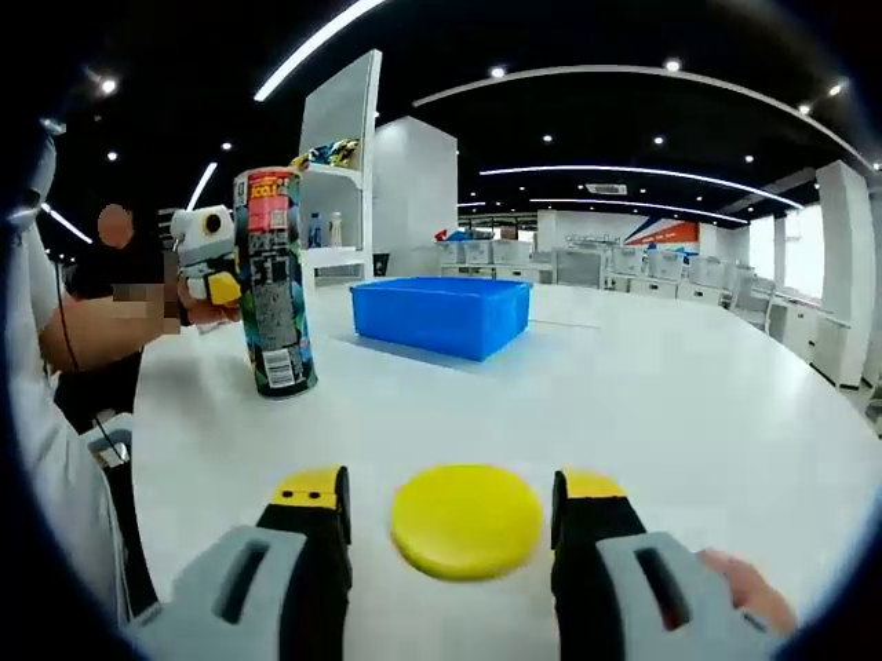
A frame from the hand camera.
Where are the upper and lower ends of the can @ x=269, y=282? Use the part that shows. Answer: x=267, y=167 and x=290, y=395
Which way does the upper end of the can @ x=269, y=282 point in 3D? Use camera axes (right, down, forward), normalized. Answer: (-0.04, -0.96, -0.27)
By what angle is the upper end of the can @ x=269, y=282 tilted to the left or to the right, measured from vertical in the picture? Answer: 6 degrees to the left
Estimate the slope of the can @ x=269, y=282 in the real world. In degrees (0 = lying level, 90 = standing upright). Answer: 90 degrees
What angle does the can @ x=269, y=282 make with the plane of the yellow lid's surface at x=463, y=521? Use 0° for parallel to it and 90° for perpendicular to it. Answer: 87 degrees
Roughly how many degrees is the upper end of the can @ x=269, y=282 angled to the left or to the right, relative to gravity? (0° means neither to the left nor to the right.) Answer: 0 degrees
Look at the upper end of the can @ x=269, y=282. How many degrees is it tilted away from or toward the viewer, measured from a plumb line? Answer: 0 degrees
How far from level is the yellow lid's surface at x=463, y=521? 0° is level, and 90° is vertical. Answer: 2 degrees
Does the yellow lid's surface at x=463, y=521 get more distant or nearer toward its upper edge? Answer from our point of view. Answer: More distant
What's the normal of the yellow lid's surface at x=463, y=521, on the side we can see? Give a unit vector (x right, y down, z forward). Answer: (-0.01, -0.95, -0.31)
